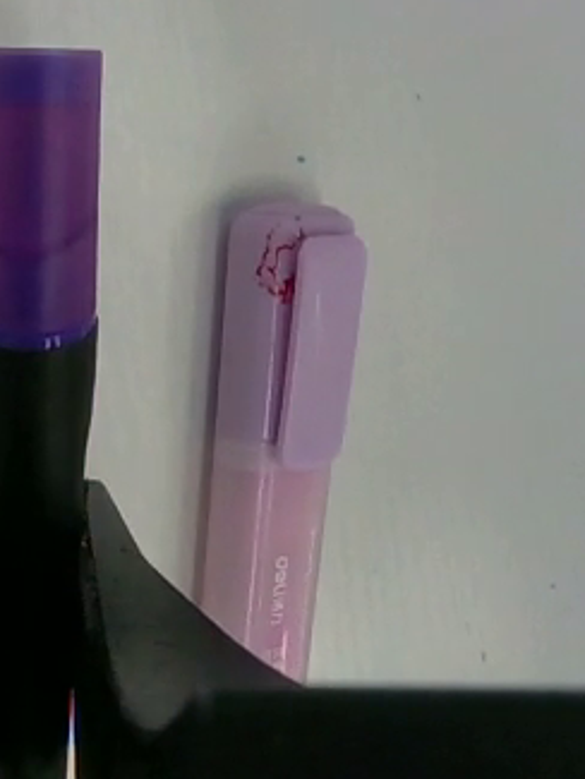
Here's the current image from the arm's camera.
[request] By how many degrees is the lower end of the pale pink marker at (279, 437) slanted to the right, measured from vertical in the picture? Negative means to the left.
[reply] -8
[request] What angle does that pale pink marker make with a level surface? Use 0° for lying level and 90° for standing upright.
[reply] 3°
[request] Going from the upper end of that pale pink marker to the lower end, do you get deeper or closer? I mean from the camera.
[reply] deeper
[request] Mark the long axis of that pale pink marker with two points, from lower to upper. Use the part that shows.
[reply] (246, 671) and (310, 205)
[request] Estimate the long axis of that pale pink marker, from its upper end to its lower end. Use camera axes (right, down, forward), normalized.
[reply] [-0.13, 0.95, 0.27]
